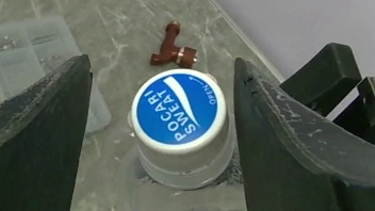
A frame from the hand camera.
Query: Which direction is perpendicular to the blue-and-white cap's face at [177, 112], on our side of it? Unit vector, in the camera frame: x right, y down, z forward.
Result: x=-0.12, y=-0.47, z=-0.88
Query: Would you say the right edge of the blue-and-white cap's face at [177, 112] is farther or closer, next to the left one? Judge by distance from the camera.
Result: closer
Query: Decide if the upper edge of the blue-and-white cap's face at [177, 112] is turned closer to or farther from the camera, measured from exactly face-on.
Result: farther from the camera
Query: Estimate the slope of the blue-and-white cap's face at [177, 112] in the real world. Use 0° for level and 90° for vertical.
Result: 30°
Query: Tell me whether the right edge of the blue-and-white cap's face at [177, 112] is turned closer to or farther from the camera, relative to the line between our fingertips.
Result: closer to the camera
